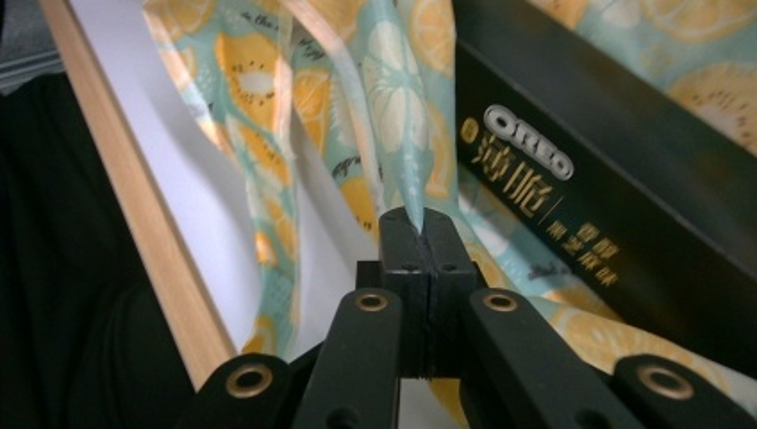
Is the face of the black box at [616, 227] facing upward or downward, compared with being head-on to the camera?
down

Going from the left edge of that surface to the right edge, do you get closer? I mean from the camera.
yes

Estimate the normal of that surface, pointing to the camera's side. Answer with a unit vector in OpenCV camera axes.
(-0.78, 0.46, -0.43)

